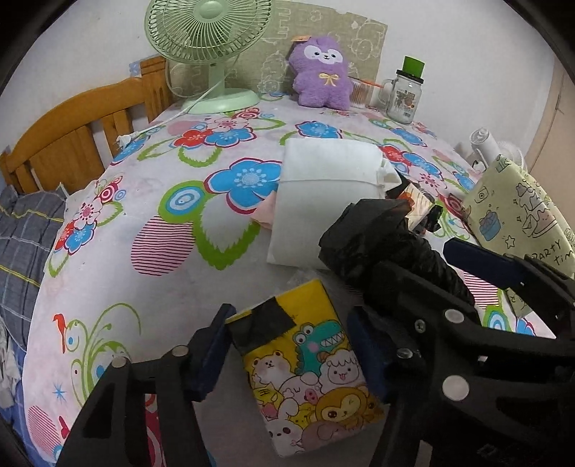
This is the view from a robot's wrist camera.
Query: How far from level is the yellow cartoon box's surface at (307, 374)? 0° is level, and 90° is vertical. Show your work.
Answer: Normal (right, down, forward): (-0.14, -0.53, -0.84)
Up: (0.09, -0.67, -0.74)
Result: 16°
